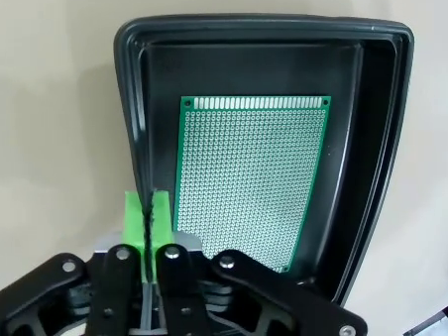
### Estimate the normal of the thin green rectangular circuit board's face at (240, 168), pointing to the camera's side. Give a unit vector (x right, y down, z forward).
(0.30, 0.51, -0.81)

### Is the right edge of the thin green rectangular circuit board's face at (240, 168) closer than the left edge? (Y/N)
N

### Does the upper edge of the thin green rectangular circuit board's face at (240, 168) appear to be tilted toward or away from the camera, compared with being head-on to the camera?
toward

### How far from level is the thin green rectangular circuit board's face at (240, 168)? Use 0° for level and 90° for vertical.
3°

